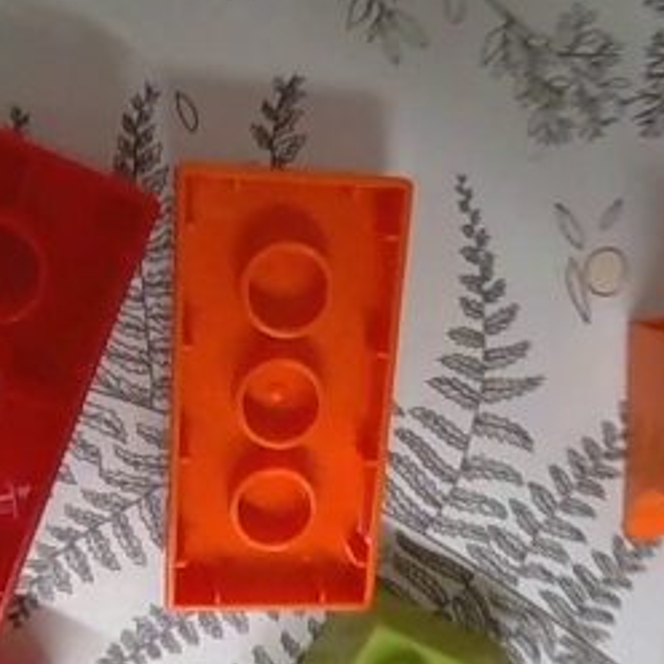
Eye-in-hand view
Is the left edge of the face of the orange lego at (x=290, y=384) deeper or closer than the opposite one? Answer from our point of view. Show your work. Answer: Normal (right, down, forward): x=0.19, y=0.19, z=-0.96
Result: closer
